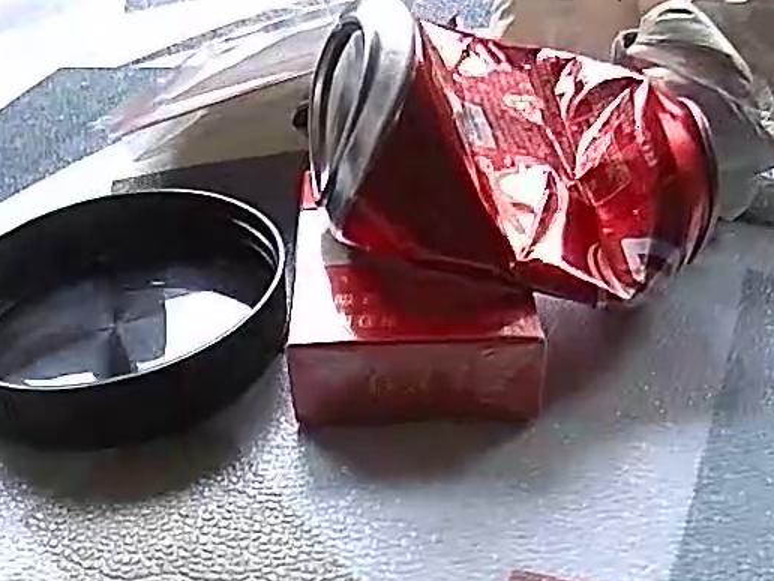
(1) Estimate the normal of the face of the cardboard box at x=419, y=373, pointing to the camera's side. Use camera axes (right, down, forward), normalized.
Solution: x=0.02, y=0.50, z=-0.86
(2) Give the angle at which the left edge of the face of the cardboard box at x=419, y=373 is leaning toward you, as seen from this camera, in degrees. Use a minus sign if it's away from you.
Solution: 3
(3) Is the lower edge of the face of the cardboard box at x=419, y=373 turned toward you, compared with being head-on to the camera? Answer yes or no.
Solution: no
